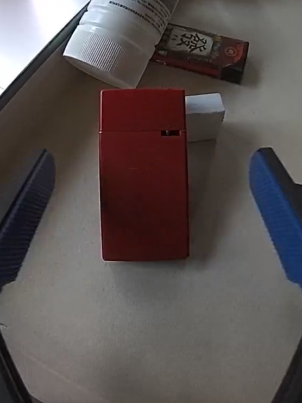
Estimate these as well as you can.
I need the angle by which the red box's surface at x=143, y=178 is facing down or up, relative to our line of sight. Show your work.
Normal (right, down, forward): x=0.01, y=0.13, z=-0.99
Result: down by 3°
